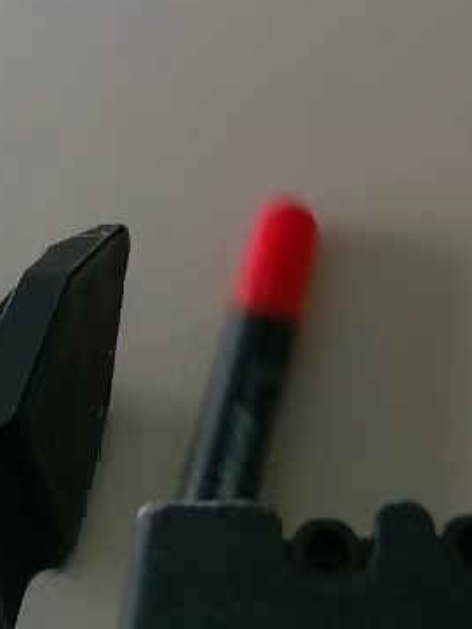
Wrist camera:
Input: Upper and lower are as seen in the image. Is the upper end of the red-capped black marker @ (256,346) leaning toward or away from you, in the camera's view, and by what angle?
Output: 7° away.
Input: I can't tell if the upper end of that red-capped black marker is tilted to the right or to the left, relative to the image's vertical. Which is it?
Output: Right.
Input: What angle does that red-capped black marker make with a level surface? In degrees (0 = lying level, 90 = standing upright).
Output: 5°.
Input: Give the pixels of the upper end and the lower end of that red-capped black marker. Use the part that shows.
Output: (294,199) and (214,505)
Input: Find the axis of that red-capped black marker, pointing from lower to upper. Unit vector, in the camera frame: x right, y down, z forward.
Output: x=0.26, y=-0.95, z=0.15
